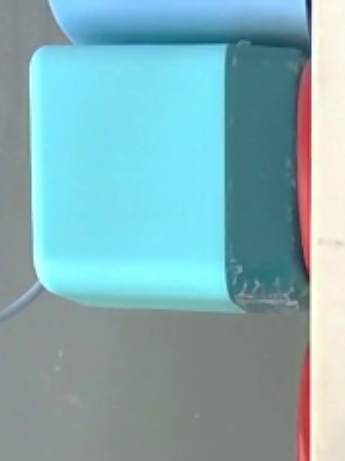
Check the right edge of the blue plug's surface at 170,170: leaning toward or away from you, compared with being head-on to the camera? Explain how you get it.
Normal (right, down, forward): [-0.44, -0.19, -0.88]
Result: Toward.
